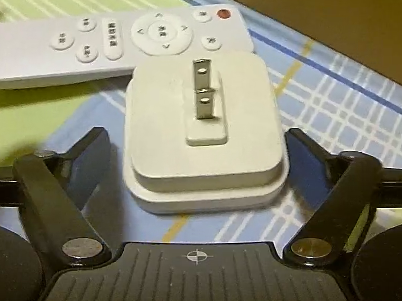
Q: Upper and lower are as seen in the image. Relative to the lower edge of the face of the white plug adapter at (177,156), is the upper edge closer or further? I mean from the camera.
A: further
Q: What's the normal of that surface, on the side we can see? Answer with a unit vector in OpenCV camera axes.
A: [0.03, -0.39, -0.92]
